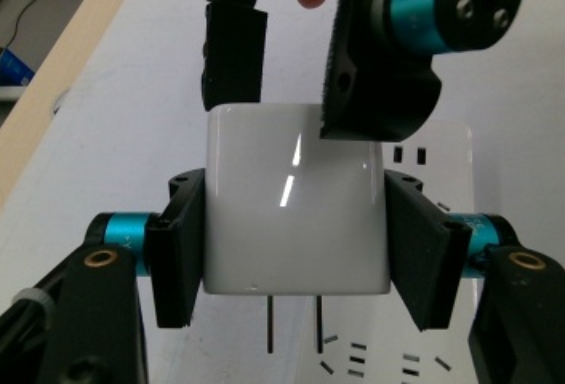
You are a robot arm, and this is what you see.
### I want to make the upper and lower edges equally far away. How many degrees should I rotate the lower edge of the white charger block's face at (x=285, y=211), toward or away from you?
turn it toward me by 3 degrees

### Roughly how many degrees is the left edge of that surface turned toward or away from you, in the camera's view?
toward me by 4 degrees

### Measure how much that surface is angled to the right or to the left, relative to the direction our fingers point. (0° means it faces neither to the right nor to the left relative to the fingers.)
0 degrees

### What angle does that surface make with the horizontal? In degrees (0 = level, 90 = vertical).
29 degrees

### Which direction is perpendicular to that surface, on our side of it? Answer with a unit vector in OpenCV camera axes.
[0.07, -0.01, -1.00]

